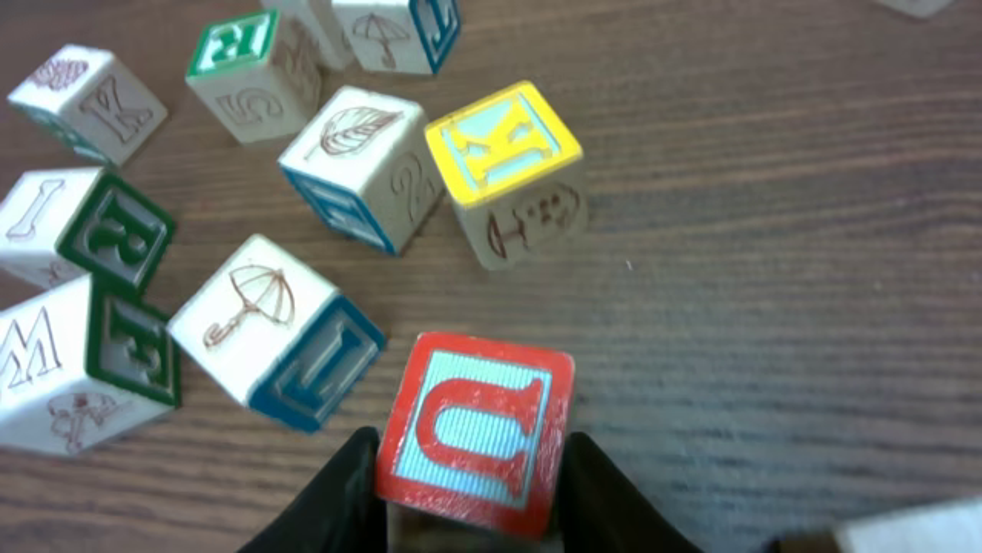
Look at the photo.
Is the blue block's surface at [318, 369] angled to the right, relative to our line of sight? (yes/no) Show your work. Normal (right, down, forward): x=0.79, y=0.43, z=-0.44
Result: Yes
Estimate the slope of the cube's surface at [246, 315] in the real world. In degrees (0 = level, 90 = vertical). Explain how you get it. Normal (right, down, forward): x=-0.20, y=-0.46, z=-0.87
Up: x=-0.20, y=-0.49, z=-0.85
Result: 2°
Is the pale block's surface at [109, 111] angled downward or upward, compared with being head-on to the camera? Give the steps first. Normal (right, down, forward): x=0.89, y=0.31, z=-0.33
Result: Downward
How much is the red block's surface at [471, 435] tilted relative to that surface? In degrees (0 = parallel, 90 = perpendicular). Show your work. Normal (right, down, forward): x=-0.12, y=-0.50, z=-0.86
Other normal: x=0.89, y=0.31, z=-0.33
Result: 89°
